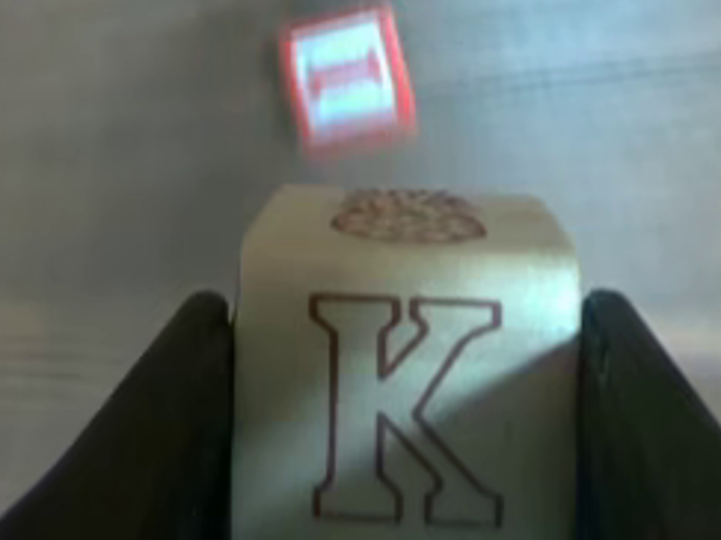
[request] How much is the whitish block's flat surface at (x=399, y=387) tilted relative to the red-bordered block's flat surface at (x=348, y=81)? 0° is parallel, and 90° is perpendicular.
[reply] 5°
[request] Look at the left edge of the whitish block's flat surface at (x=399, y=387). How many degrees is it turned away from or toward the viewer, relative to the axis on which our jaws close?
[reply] Toward by 1°
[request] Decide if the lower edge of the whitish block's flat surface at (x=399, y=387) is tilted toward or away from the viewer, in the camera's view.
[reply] Away
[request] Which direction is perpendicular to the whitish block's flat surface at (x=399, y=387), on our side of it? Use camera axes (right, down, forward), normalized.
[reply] (-0.01, 0.23, -0.97)
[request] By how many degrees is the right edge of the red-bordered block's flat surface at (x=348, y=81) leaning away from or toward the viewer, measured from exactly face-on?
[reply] Toward by 2°
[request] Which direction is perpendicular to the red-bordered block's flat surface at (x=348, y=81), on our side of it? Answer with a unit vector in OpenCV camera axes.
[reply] (-0.02, 0.31, -0.95)
